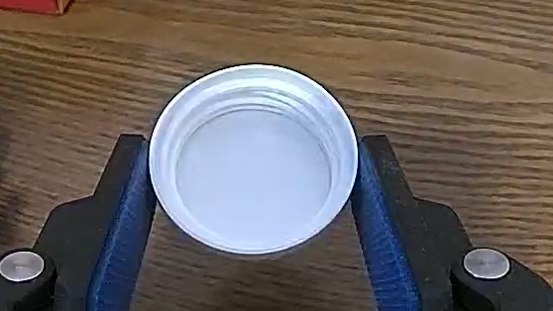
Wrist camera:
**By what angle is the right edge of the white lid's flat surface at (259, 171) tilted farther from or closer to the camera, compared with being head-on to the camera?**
0 degrees

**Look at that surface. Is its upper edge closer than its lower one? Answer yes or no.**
No

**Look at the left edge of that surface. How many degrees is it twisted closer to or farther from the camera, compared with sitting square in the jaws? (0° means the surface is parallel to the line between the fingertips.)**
Farther by 1 degree

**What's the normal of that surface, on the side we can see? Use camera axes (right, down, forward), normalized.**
[0.02, -0.48, -0.88]

